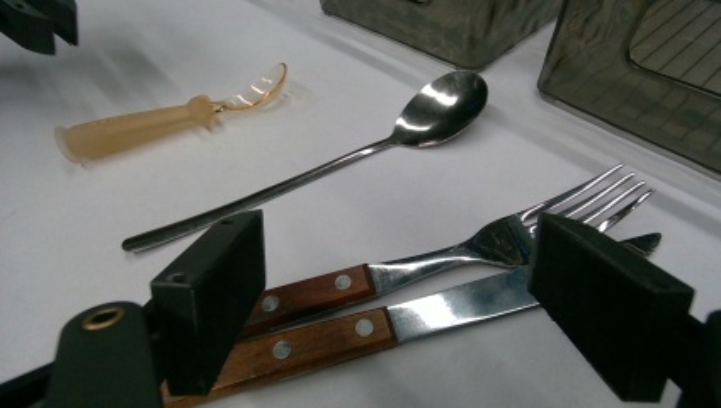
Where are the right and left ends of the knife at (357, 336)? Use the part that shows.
(532, 284) and (164, 391)

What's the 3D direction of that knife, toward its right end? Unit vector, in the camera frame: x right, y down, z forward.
x=0.96, y=-0.23, z=0.15

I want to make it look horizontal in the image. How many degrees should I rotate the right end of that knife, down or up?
turn it 16° down

